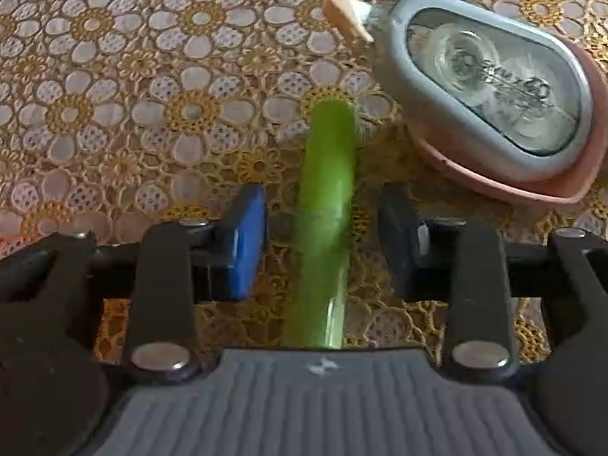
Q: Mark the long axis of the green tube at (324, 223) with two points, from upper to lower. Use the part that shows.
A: (336, 97) and (312, 349)
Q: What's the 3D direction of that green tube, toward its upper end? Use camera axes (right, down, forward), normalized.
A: [0.11, -0.92, 0.39]
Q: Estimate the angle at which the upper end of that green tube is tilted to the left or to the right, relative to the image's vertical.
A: 5° right
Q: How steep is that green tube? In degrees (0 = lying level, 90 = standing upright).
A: 2°
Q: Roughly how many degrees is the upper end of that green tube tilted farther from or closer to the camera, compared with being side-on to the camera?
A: 25° farther
